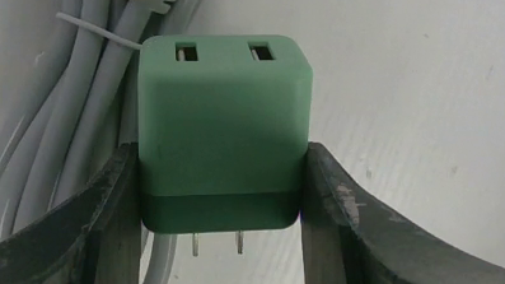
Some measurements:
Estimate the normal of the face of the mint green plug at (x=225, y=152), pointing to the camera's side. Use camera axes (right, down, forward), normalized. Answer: [0.13, 0.42, -0.90]
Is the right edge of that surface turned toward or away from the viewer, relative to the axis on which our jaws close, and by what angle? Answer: away by 6 degrees
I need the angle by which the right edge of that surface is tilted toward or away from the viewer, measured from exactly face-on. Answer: away by 6 degrees
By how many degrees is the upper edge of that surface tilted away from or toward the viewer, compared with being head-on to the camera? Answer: toward by 26 degrees
